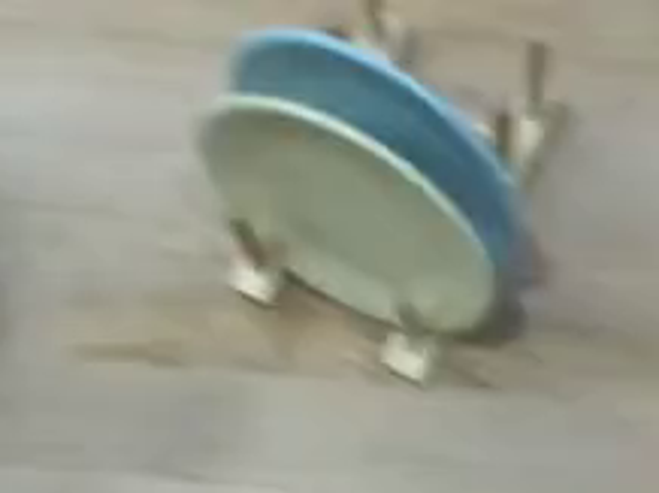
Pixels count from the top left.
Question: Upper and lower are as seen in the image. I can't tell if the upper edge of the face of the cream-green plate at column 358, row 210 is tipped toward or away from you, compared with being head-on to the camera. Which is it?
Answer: toward me

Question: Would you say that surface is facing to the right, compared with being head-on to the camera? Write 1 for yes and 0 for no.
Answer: 0

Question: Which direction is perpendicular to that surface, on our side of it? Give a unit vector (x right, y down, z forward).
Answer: (-0.50, 0.77, -0.40)

